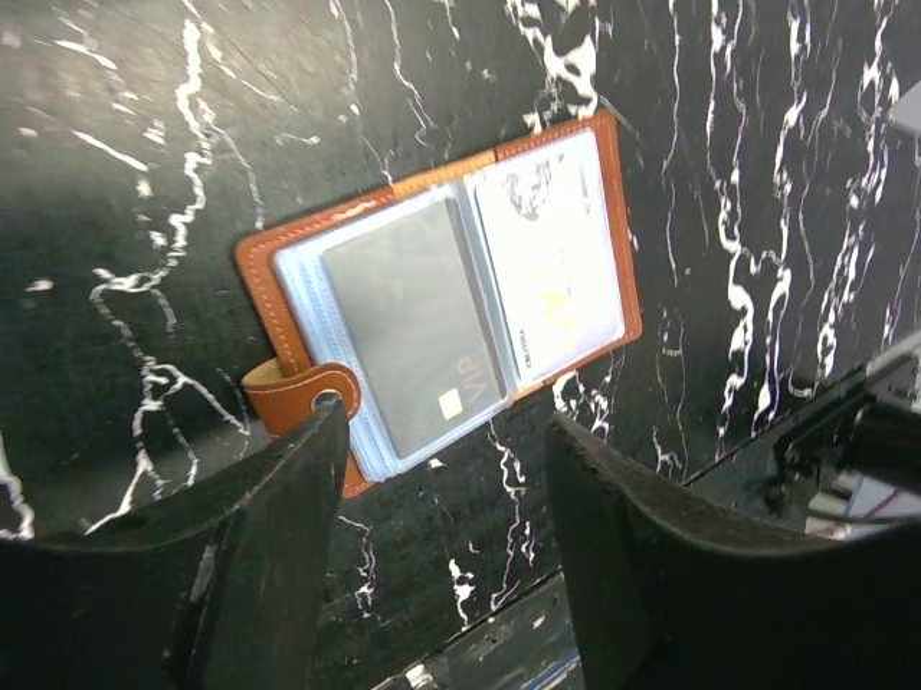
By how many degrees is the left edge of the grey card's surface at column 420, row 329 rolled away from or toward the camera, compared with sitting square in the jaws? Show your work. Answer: Normal (right, down, forward): (0.55, 0.24, -0.80)
Line between the fingertips: (1.00, 0.00, 0.01)
Result: 33 degrees toward the camera
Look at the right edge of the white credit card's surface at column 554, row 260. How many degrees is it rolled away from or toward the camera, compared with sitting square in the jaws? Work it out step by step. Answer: Normal (right, down, forward): (0.51, 0.27, -0.82)
Line between the fingertips: (1.00, 0.00, 0.01)
Result: 30 degrees away from the camera
